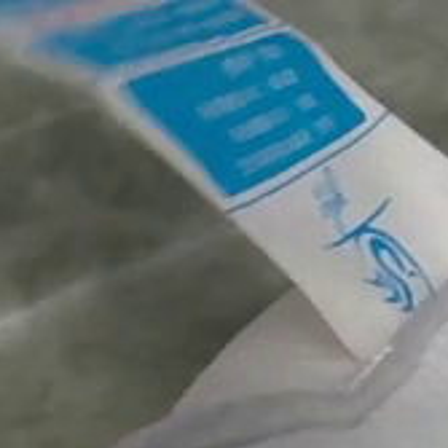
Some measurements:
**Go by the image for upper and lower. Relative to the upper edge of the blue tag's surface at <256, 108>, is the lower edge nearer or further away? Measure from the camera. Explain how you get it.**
Normal (right, down, forward): (0.27, -0.66, -0.70)
Result: Nearer.

